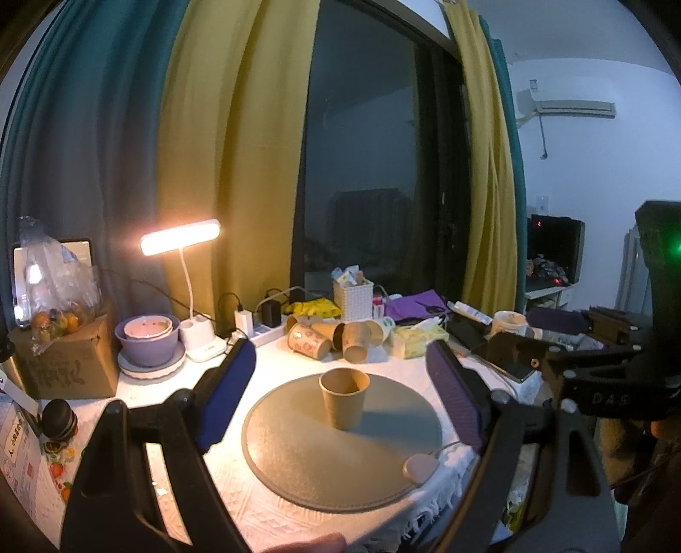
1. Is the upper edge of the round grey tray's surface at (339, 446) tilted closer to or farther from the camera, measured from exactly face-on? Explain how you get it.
Normal (right, down, forward): [0.01, -0.97, -0.23]
Result: Farther from the camera
